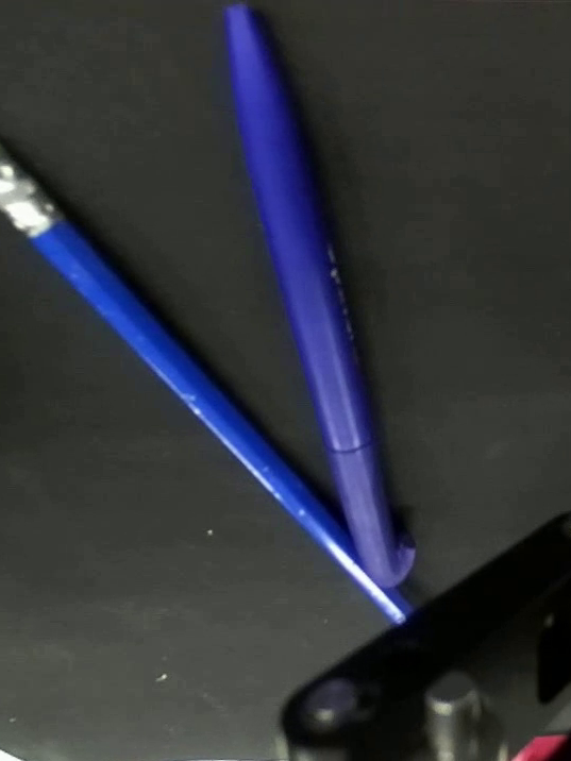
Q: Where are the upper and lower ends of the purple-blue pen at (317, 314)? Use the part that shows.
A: (240, 5) and (385, 588)
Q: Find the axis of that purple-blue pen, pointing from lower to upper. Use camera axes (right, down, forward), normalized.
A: (-0.22, -0.80, -0.55)
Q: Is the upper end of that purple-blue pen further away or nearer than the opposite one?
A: Nearer
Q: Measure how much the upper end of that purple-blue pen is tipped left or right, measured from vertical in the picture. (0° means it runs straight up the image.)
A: 14 deg left
